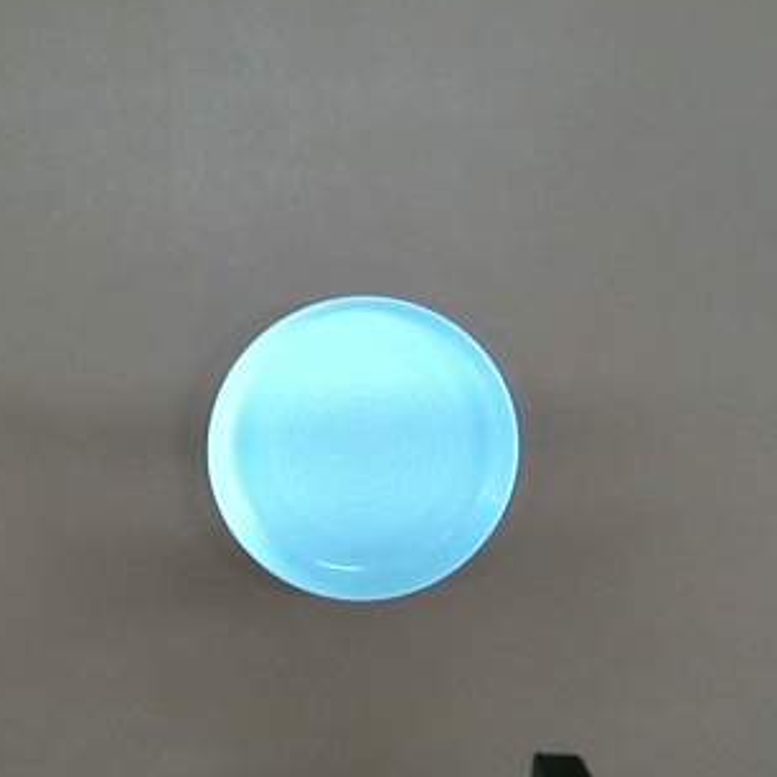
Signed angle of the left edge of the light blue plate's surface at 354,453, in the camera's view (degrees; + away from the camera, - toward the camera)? -3
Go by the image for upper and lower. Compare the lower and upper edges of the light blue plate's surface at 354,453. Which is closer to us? upper
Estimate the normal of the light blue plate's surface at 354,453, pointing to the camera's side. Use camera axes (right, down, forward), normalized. (0.09, 0.12, -0.99)
